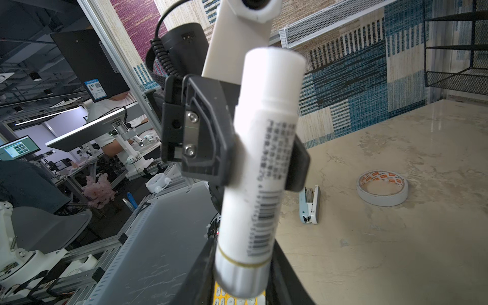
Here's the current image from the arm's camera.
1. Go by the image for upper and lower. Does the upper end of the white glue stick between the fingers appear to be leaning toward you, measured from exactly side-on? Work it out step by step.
Ends: upper (x=279, y=48); lower (x=237, y=297)
Axis, lower to upper (right, down, forward): [0.17, -0.98, -0.12]
Result: yes
